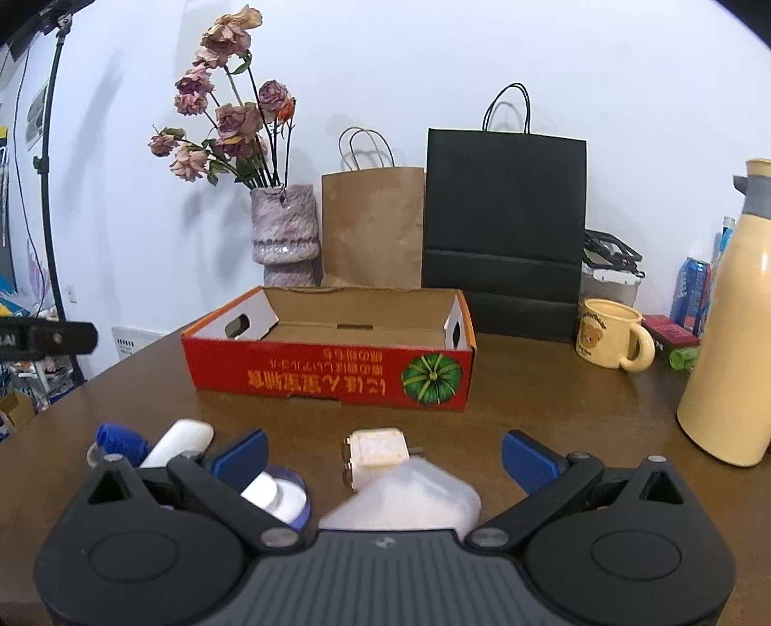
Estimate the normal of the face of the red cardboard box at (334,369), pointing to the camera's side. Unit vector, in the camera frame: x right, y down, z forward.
(-0.12, 0.36, -0.92)

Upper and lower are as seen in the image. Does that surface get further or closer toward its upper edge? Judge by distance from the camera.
closer

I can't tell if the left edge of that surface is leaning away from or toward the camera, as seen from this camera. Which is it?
away from the camera

